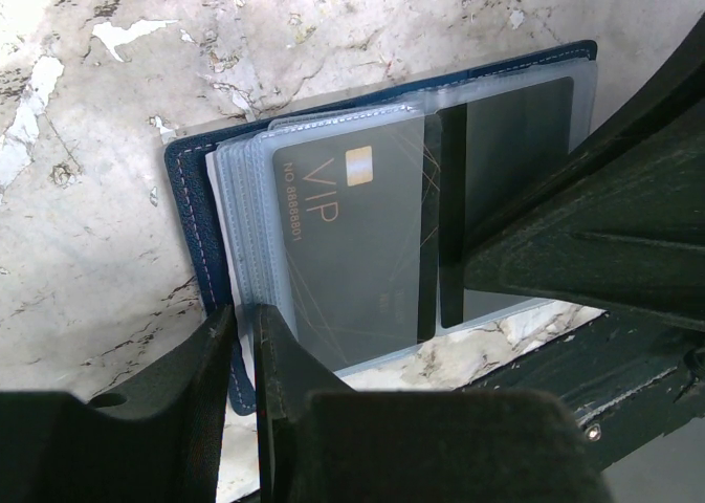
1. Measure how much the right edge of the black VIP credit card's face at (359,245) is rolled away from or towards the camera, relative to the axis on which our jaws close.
Away from the camera by 19°
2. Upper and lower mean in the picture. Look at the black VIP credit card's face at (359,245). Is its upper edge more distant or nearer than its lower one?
Nearer
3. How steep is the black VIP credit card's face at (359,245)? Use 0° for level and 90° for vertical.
2°
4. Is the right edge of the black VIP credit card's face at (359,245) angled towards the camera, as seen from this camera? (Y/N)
N
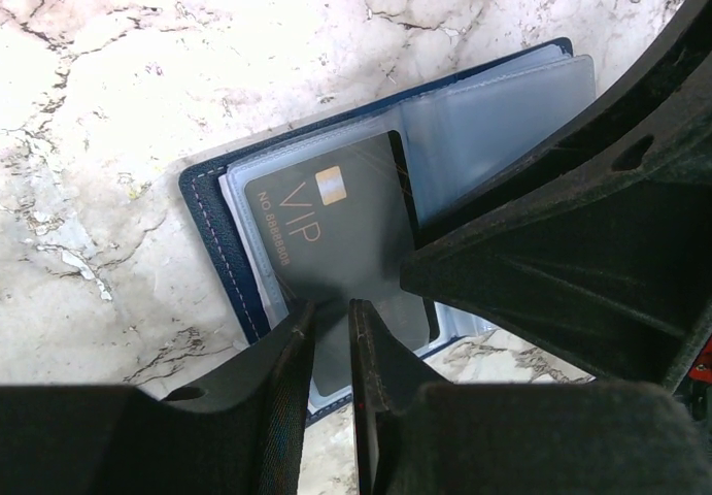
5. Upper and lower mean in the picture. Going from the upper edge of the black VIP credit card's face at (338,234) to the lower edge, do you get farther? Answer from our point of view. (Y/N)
Y
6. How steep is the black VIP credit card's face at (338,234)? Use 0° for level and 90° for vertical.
4°
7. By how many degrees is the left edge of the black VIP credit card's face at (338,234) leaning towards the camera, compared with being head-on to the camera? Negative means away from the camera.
19
